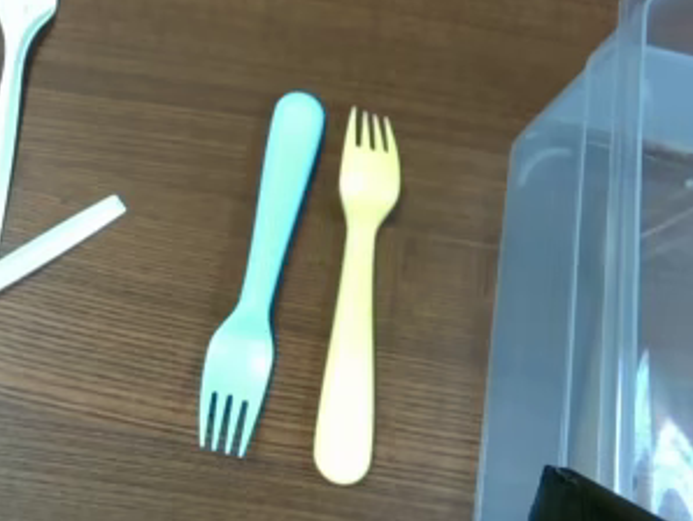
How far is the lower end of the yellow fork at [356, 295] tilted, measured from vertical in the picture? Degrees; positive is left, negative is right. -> 5
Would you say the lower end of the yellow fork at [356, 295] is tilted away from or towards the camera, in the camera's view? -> Towards the camera.
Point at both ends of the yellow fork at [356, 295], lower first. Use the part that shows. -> [339, 483] and [372, 111]
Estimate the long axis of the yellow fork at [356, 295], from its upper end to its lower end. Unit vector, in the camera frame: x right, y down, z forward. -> (-0.09, 0.95, -0.30)
